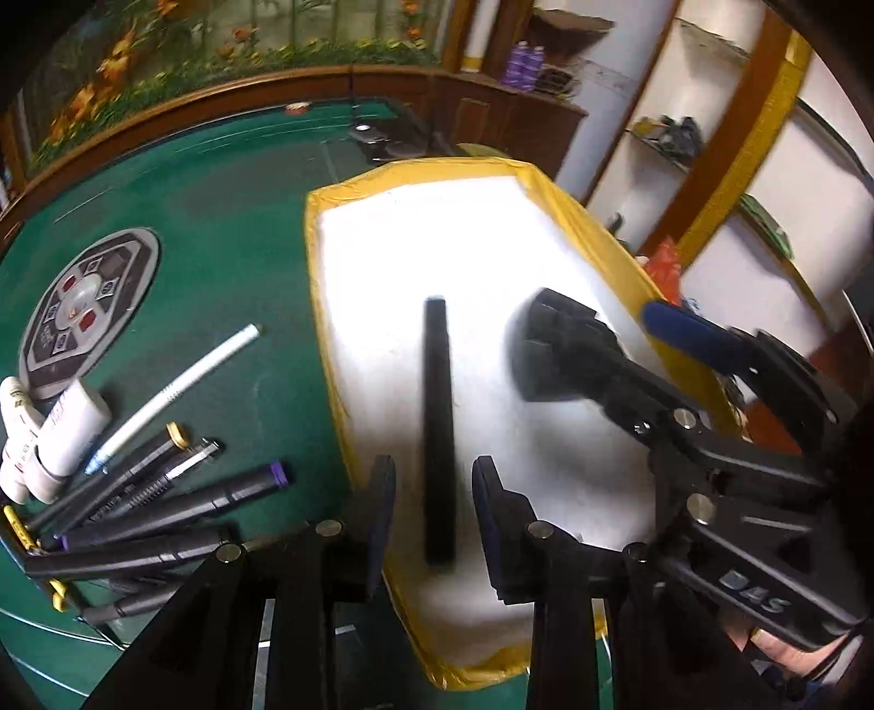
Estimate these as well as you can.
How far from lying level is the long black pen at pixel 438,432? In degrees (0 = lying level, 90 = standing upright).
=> 2°
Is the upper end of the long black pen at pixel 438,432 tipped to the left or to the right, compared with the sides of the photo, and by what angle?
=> To the left by 2°
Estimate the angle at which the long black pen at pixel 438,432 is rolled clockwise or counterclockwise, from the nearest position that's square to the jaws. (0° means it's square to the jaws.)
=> Counterclockwise by 2°
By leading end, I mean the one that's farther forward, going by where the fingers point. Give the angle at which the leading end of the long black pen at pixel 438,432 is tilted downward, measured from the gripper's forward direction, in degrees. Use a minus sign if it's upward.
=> -47
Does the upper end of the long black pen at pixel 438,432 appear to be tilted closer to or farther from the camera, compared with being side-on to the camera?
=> Farther from the camera
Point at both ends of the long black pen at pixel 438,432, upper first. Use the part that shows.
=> 434,297 and 442,567
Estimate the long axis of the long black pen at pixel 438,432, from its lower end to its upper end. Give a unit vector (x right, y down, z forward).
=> x=-0.03, y=-0.86, z=0.52
